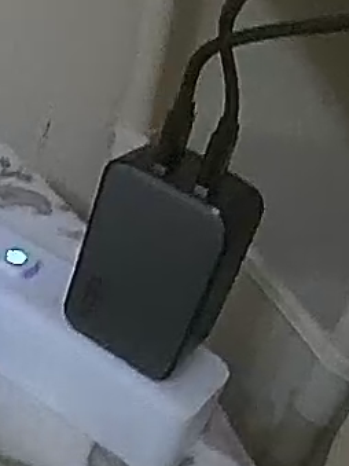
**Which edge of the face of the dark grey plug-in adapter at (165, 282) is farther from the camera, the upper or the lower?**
lower

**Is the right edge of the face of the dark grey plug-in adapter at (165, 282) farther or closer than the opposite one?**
closer

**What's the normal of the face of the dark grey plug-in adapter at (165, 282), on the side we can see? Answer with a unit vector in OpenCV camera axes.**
x=-0.33, y=0.33, z=-0.89

